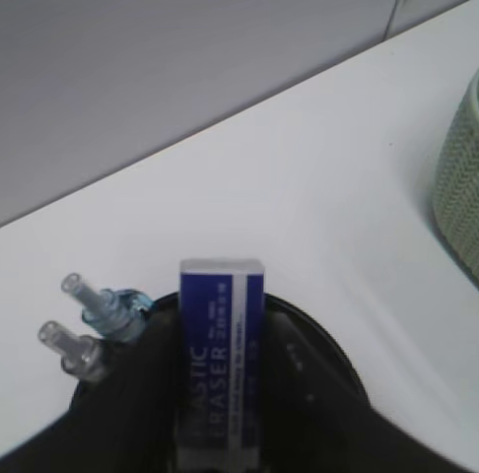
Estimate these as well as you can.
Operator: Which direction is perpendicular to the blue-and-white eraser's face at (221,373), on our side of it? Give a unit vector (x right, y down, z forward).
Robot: x=0.04, y=0.13, z=-0.99
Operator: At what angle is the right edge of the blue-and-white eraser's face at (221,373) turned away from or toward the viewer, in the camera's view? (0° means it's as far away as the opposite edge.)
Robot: 0 degrees
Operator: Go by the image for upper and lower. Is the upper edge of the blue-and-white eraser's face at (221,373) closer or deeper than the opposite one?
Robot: closer
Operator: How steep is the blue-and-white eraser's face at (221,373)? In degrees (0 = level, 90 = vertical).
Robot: 34 degrees
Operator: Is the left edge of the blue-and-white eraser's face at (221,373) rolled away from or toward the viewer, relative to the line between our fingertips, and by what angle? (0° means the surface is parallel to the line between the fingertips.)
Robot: away by 1 degree
